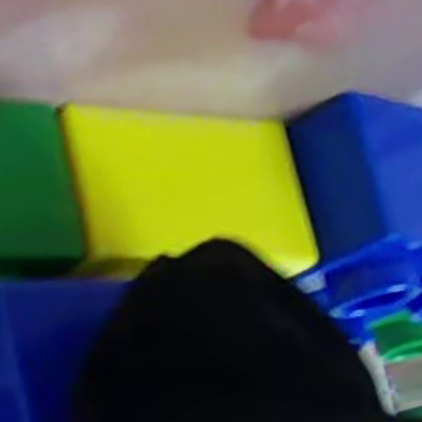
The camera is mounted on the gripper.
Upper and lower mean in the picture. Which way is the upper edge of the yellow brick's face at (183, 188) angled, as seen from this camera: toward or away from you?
away
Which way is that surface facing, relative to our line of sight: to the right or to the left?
right
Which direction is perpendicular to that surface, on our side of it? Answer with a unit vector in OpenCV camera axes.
(0.66, -0.40, -0.64)
